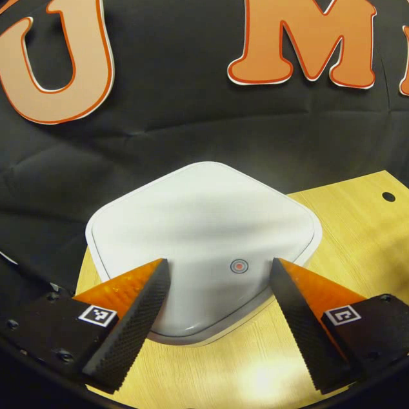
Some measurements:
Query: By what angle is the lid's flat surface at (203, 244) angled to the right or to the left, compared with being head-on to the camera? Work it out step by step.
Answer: Normal (right, down, forward): (-0.12, -0.70, -0.71)
Result: 9° left.
